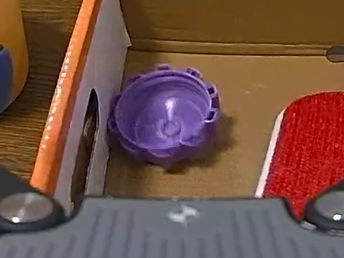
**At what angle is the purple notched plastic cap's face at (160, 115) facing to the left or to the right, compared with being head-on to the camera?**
To the left by 2 degrees.

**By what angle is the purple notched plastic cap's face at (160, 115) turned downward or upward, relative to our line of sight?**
Upward by 36 degrees.

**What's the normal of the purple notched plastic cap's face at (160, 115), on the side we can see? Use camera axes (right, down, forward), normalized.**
(-0.01, -0.57, -0.82)

